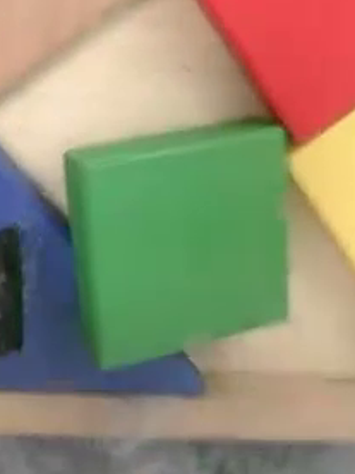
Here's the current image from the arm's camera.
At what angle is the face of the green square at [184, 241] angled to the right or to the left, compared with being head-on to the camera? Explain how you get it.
Normal (right, down, forward): [0.36, 0.39, -0.85]
Result: To the right by 23 deg.
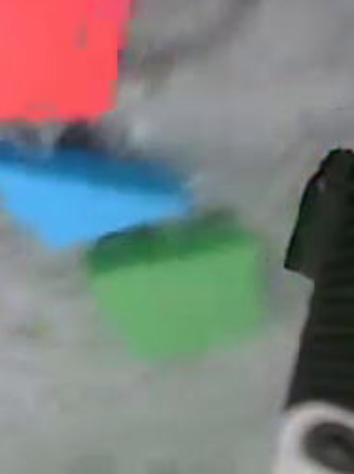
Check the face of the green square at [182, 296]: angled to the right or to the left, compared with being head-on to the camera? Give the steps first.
Normal (right, down, forward): [0.15, 0.81, -0.57]
Result: To the right.
